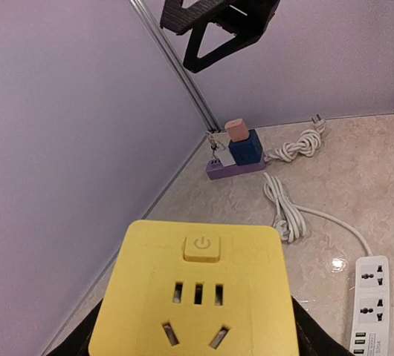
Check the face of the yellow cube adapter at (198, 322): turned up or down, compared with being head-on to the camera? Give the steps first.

Normal (right, down, forward): (0.01, -0.74, -0.67)
Result: up

